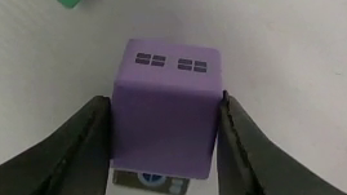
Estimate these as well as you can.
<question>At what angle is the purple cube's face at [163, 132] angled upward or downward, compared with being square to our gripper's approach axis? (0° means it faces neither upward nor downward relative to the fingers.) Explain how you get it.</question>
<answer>Normal (right, down, forward): [-0.05, 0.52, -0.85]
Fingers: [0.02, -0.83, 0.56]
Result: up by 25°</answer>
